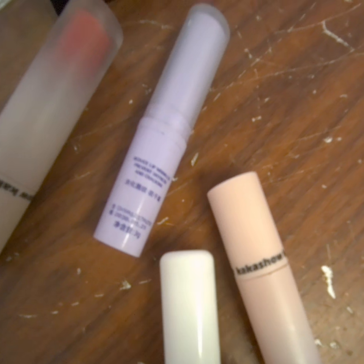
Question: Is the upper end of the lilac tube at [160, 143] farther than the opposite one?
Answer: Yes.

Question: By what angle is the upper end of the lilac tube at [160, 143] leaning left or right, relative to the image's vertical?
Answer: Right by 24°.

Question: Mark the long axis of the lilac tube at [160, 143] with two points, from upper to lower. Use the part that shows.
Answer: [218, 10] and [113, 247]

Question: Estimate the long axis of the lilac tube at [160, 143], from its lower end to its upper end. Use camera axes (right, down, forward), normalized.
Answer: [0.42, -0.87, 0.24]

